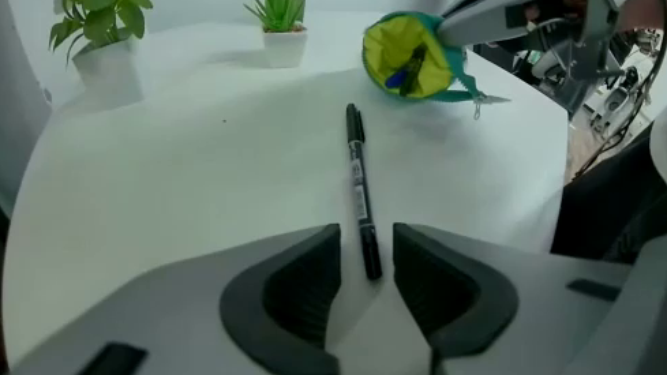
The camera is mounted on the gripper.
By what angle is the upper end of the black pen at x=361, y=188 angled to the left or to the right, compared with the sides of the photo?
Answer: Left by 7°
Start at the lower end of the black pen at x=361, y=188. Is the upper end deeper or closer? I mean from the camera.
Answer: Deeper
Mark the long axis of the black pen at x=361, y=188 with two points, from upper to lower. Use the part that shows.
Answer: x=351, y=104 and x=372, y=280
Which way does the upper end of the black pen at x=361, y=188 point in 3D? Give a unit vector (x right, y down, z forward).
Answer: (-0.03, -0.88, 0.47)
